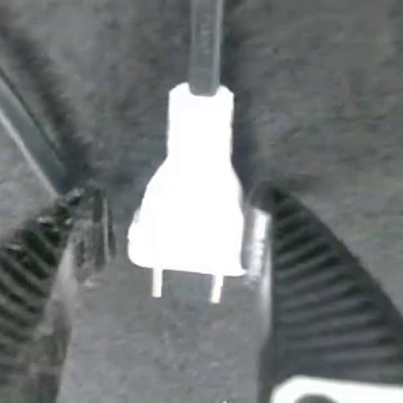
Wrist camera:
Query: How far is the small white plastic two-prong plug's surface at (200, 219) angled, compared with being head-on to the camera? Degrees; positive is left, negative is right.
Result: -1
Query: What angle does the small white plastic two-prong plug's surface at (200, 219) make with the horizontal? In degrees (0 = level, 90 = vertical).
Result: 17°
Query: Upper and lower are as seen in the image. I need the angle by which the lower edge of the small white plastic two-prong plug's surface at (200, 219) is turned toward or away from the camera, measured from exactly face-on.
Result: away by 26°
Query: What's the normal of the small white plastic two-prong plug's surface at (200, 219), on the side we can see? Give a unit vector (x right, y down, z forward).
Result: x=0.03, y=0.41, z=-0.91
